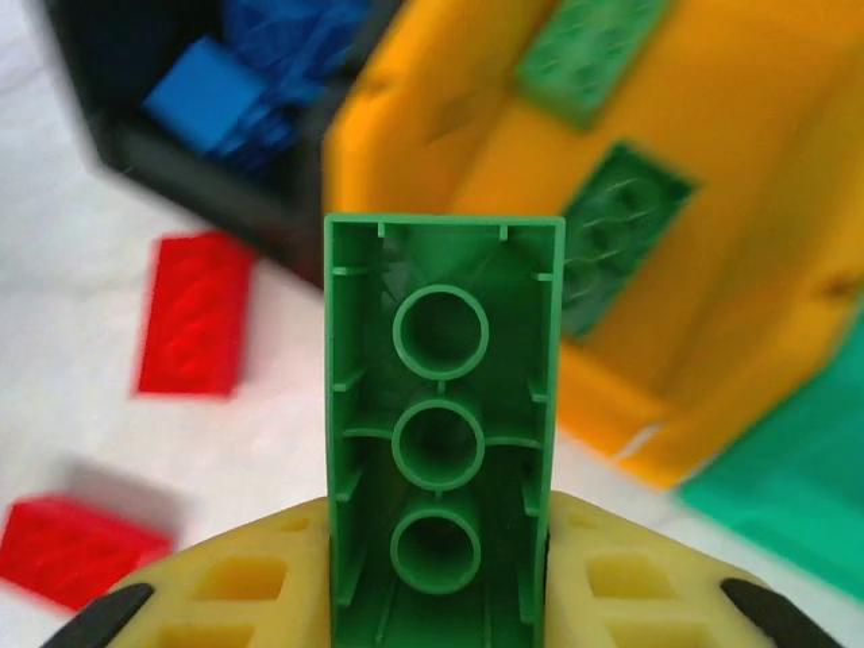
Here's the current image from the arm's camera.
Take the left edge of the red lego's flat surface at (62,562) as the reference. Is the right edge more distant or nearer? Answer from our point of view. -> nearer
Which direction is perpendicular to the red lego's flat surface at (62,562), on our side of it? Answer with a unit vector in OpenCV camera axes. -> [-0.17, -0.17, -0.97]
